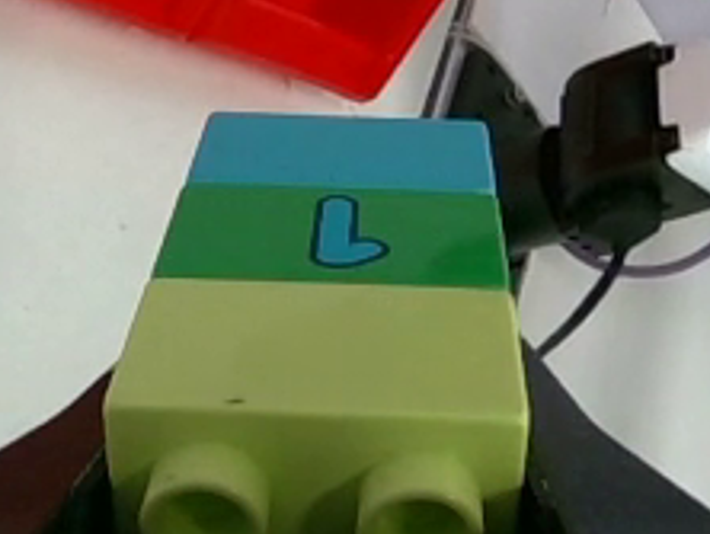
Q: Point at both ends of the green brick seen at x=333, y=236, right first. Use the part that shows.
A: x=508, y=244 and x=156, y=229
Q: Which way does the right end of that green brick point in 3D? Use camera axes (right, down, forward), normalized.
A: (1.00, 0.05, -0.08)
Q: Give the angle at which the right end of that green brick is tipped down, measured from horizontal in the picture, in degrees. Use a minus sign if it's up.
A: 2
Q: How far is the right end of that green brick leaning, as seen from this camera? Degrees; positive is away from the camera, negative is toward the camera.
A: -6
